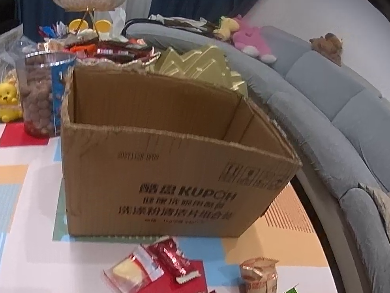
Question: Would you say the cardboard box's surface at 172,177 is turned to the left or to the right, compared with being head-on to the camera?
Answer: To the right

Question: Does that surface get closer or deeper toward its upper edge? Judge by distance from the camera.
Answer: Closer

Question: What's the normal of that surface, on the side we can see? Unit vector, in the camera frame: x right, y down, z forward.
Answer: x=0.26, y=0.62, z=-0.74

